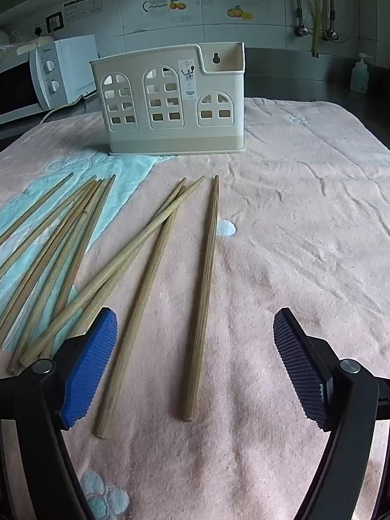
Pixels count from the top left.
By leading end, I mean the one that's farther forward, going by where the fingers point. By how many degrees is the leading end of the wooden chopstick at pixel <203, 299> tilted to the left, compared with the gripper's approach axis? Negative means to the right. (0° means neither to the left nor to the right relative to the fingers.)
-8
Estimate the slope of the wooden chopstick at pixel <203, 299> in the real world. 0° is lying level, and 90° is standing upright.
1°.
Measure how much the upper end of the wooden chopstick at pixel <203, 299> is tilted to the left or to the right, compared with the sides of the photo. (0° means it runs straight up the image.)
Right by 7°.
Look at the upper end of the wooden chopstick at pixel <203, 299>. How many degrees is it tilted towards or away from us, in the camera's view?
Away by 42°.
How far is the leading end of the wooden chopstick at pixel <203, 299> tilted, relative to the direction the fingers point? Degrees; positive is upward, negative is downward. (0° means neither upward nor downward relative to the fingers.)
30
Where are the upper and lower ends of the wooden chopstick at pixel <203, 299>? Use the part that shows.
<217, 175> and <187, 421>
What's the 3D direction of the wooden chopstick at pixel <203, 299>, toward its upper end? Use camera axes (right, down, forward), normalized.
x=0.12, y=-0.74, z=0.66
